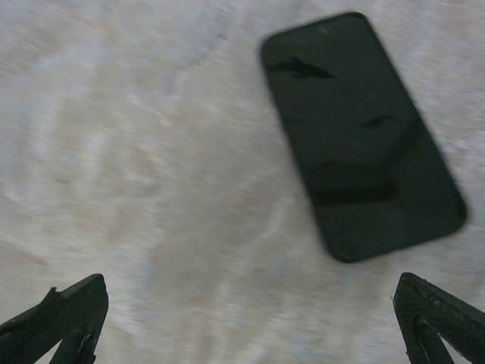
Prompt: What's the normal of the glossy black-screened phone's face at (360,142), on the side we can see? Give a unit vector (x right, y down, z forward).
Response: [-0.16, -0.31, -0.94]

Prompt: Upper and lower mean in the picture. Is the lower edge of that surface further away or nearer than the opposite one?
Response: nearer

